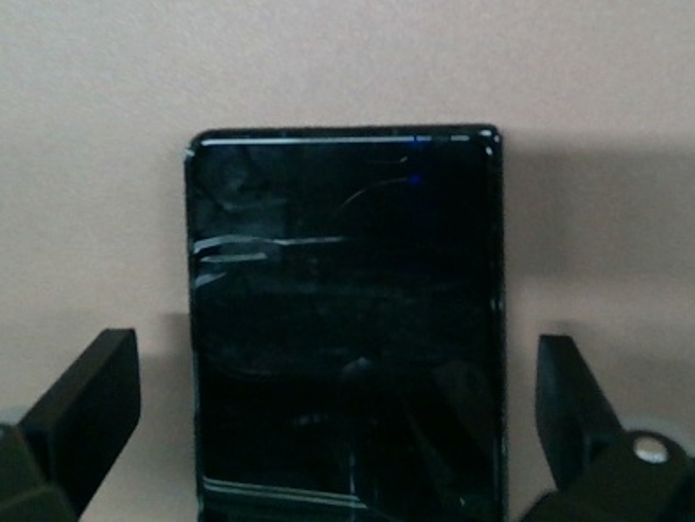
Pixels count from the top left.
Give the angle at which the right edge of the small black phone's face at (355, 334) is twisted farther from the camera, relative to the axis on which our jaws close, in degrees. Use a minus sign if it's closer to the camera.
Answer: -6
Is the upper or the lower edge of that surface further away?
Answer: The lower edge.
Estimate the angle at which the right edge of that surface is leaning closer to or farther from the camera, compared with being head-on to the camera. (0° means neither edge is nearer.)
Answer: 8° closer to the camera.
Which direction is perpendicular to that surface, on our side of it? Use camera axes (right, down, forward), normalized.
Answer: x=-0.15, y=0.26, z=-0.95
